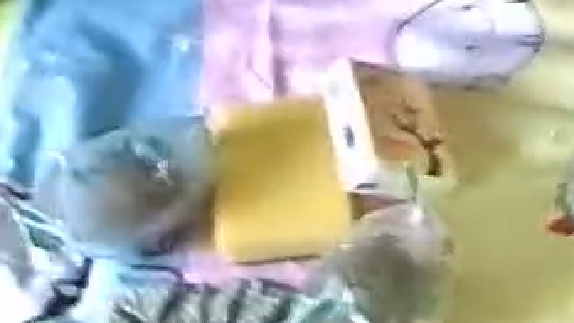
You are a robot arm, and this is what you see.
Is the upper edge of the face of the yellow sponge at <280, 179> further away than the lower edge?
yep

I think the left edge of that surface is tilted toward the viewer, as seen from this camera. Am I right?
nope

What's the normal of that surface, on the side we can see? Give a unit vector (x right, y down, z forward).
[-0.20, -0.46, -0.87]

